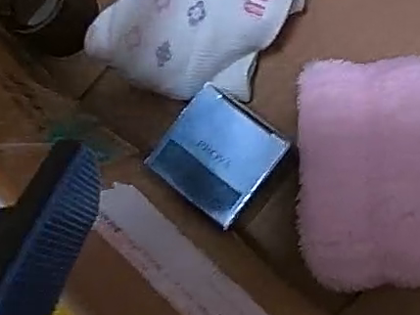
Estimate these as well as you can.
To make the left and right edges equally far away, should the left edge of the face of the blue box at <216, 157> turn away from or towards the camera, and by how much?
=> turn it towards the camera by 13°
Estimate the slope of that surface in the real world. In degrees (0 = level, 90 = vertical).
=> 2°
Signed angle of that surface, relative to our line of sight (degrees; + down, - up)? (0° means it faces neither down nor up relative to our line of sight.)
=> -5
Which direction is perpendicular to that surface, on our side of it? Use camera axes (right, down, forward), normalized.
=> [-0.24, -0.09, -0.97]
